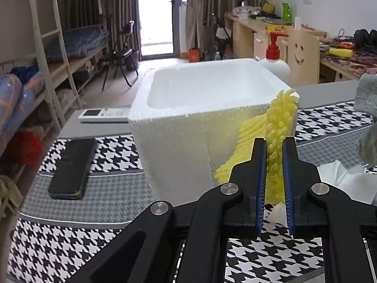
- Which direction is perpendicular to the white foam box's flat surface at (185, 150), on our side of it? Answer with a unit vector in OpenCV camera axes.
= (0.07, 0.56, -0.82)
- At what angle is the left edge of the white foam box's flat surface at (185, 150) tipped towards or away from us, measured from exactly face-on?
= towards by 5 degrees
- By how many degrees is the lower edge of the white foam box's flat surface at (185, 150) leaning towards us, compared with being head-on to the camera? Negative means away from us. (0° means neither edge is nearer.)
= -37
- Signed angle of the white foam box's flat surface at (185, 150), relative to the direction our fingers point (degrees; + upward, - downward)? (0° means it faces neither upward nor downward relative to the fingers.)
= -7
